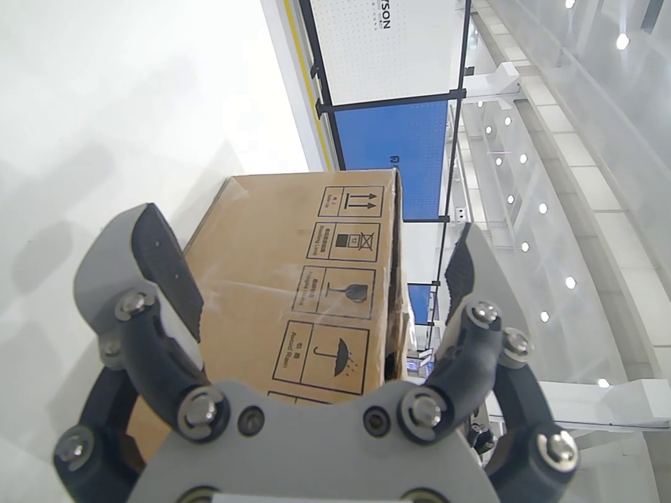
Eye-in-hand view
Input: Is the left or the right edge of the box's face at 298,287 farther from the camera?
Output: left
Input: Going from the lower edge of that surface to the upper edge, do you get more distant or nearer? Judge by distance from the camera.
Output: more distant
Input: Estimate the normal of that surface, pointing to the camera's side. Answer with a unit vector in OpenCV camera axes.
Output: x=-0.19, y=-0.56, z=-0.80
